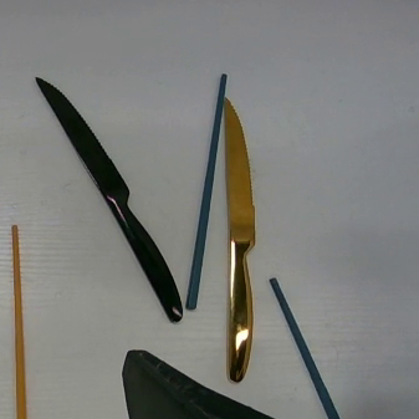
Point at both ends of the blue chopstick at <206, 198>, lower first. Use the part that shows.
<190, 310> and <223, 75>
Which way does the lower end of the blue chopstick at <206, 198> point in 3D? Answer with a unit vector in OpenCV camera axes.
x=-0.10, y=0.93, z=-0.35
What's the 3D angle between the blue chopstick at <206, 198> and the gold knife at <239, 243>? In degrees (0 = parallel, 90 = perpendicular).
9°
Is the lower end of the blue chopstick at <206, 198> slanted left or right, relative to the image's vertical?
left
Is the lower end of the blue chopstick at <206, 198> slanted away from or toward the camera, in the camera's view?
toward
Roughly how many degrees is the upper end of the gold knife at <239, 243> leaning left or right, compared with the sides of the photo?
1° left
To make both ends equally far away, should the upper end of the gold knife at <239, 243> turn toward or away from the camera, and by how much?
turn it 14° toward the camera
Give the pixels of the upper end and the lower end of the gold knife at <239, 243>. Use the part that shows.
<236, 98> and <242, 382>
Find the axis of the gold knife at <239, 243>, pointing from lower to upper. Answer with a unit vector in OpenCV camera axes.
x=-0.04, y=-0.95, z=0.30
